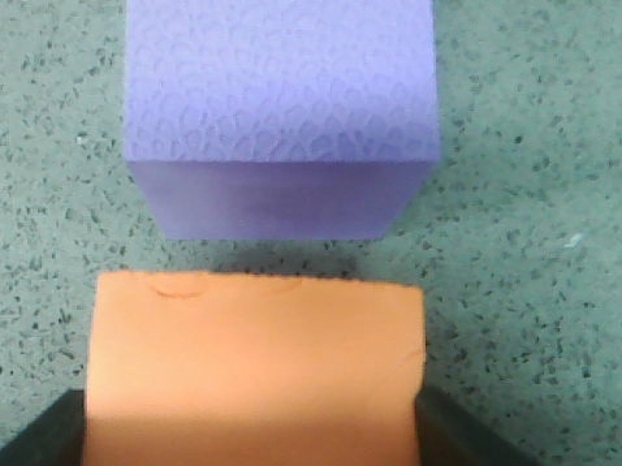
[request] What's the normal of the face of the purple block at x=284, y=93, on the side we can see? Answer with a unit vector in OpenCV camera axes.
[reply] (0.07, -0.26, -0.96)
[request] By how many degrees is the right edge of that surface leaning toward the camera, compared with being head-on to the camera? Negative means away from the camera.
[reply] -2
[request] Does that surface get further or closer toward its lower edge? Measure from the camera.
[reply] closer
